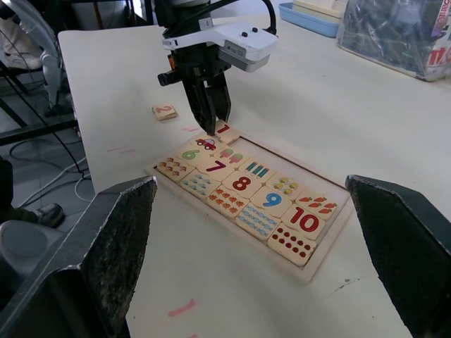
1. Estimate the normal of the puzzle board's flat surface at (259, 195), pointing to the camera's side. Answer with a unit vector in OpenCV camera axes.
(0.04, -0.74, -0.67)
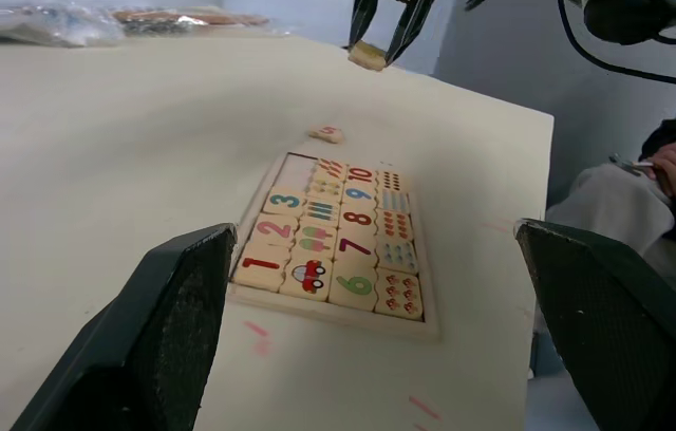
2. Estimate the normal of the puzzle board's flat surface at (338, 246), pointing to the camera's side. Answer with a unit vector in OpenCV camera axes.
(0.21, -0.82, -0.53)
